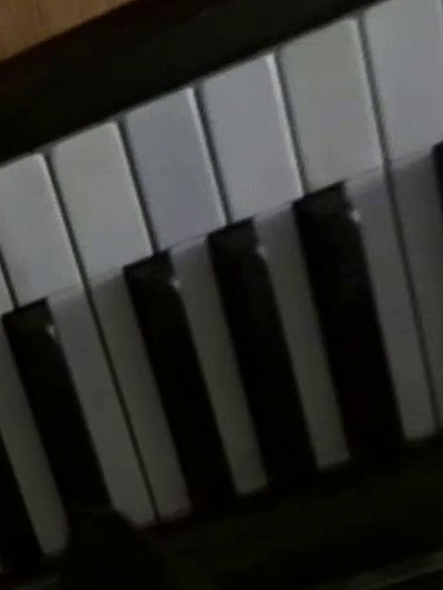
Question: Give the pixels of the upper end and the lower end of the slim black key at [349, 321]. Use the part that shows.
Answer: [322, 189] and [376, 455]

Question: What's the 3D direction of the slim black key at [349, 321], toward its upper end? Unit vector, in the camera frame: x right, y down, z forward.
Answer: x=-0.22, y=-0.92, z=-0.32

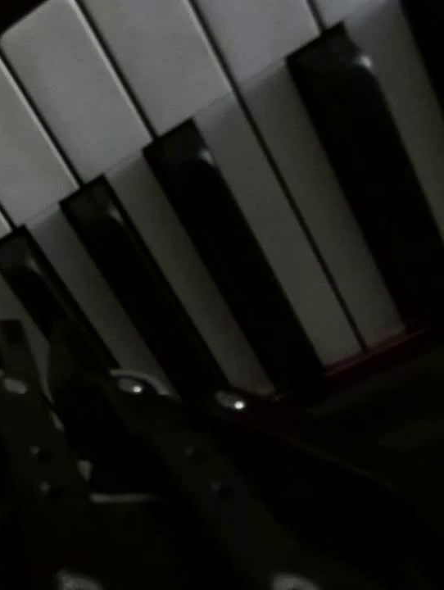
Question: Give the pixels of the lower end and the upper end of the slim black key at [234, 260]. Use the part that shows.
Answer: [306, 396] and [167, 133]

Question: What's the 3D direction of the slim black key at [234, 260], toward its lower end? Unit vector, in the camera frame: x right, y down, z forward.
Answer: x=0.36, y=0.73, z=0.58

